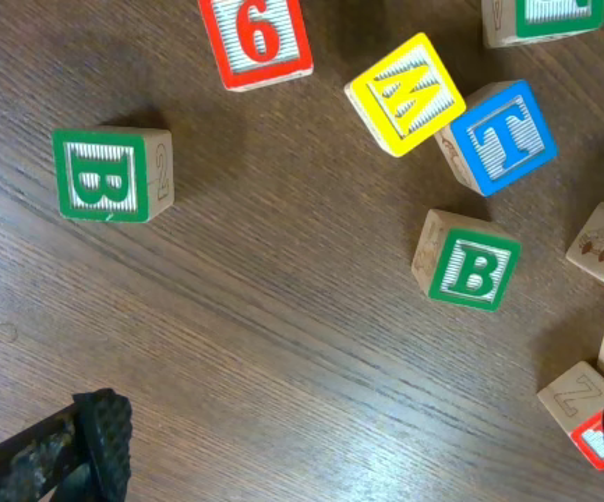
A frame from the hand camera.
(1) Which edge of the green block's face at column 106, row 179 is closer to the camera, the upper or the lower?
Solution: upper
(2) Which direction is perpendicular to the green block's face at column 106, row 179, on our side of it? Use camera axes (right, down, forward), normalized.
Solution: [-0.02, 0.31, -0.95]
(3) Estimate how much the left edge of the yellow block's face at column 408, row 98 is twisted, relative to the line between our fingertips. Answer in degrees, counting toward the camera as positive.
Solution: 5
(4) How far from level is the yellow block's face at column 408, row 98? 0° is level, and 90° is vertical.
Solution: 0°
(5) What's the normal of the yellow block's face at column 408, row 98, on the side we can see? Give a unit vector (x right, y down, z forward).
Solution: [-0.02, 0.31, -0.95]
